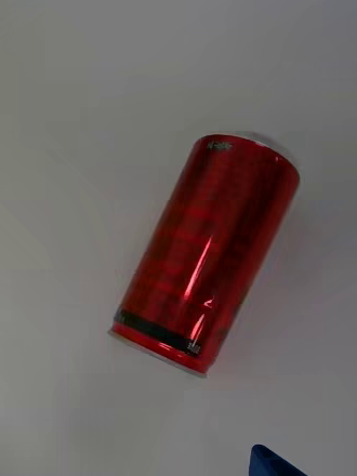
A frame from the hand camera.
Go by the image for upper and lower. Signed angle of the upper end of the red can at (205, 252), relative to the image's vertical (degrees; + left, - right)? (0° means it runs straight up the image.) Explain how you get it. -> Ends: upper (258, 135); lower (158, 355)
Result: -24
